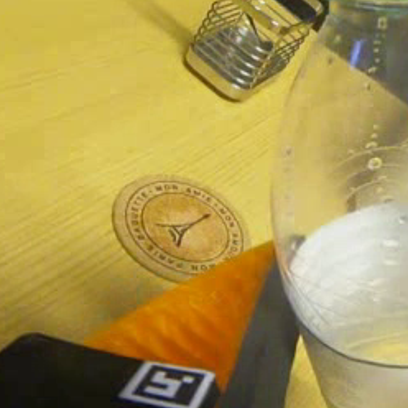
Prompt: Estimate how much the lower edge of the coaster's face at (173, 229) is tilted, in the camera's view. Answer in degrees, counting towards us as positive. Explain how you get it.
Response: Normal (right, down, forward): x=0.29, y=-0.65, z=-0.70
Result: 39

